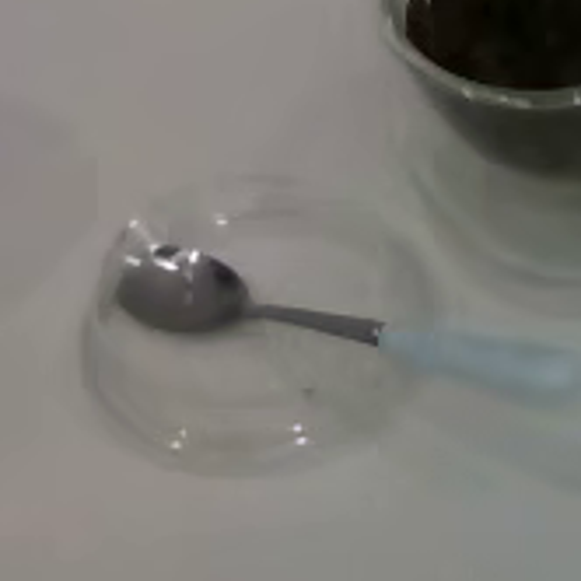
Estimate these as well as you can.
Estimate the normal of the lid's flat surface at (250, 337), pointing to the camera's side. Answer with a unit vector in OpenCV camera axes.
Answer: [-0.21, -0.62, -0.75]
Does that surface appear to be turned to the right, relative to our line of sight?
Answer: No
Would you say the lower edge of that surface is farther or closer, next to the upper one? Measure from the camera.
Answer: Closer
